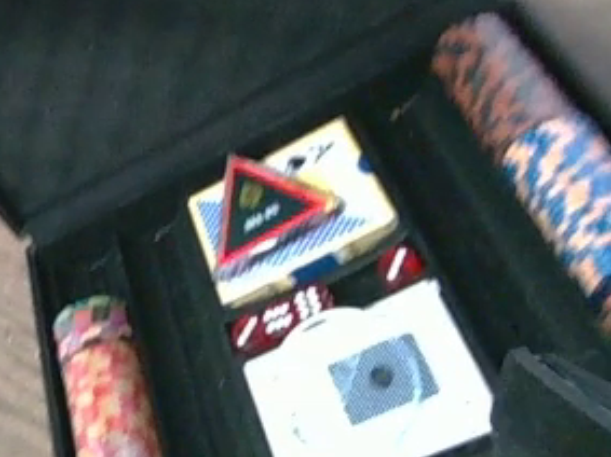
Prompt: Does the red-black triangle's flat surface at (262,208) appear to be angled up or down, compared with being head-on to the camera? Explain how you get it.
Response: Normal (right, down, forward): (-0.33, -0.43, -0.84)
Result: up

